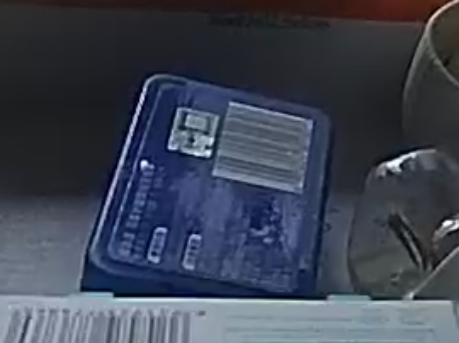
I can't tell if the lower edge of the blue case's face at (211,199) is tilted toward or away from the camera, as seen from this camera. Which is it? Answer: toward the camera
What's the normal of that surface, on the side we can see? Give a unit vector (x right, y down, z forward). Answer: x=0.15, y=-0.76, z=-0.63
